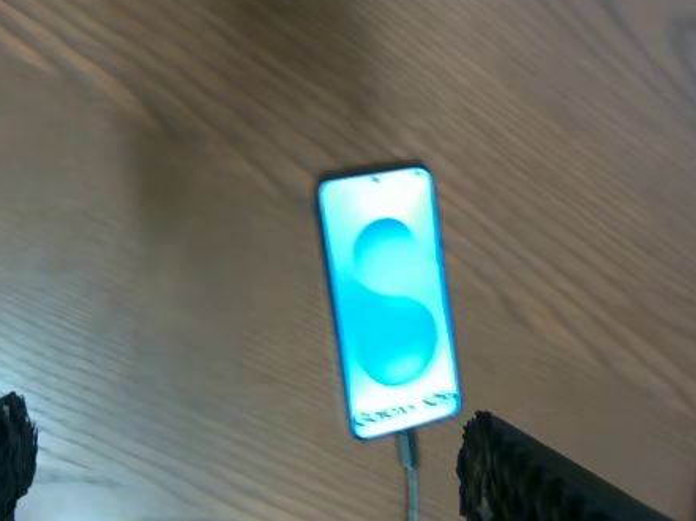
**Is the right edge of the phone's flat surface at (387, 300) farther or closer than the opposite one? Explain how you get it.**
Normal (right, down, forward): (0.39, 0.03, -0.92)
Result: Farther

